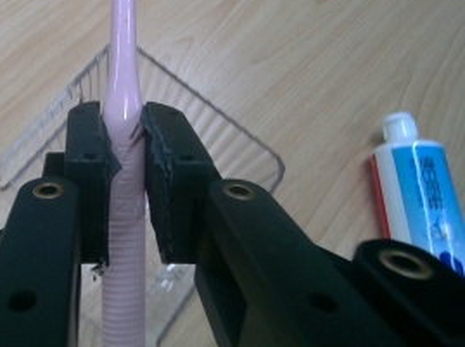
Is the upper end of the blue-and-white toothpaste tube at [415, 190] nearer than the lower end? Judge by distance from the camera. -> no
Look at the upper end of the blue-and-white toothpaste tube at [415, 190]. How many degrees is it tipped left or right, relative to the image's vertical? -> 16° left
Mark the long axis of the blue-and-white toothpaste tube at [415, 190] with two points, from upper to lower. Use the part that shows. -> [394, 114] and [439, 274]
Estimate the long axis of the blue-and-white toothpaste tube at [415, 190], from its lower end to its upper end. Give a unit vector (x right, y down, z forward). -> x=-0.06, y=-0.95, z=0.30
